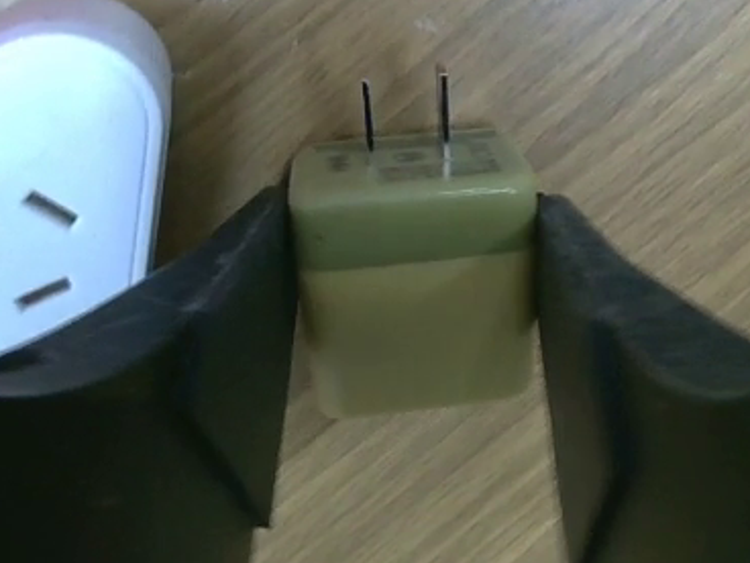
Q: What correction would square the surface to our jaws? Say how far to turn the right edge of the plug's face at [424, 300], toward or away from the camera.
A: Turn it toward the camera by 6°.
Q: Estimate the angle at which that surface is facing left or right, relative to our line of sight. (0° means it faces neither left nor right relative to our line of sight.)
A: Right by 5°.
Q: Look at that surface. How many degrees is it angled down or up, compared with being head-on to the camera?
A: Down by 34°.
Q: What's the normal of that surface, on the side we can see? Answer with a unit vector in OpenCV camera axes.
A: [0.01, 0.54, -0.84]
